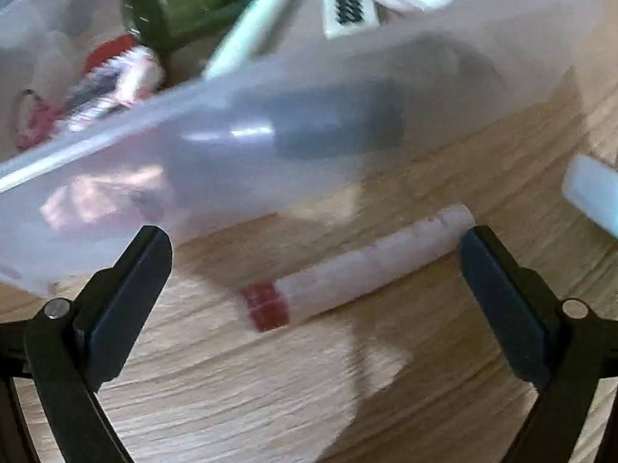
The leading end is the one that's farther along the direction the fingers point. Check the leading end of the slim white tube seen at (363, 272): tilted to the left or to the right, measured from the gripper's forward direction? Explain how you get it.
Ends: right (473, 217); left (248, 317)
Axis, left to right (right, down, forward): x=0.92, y=-0.37, z=0.09
Fingers: x=0.01, y=-0.52, z=0.85
Result: right

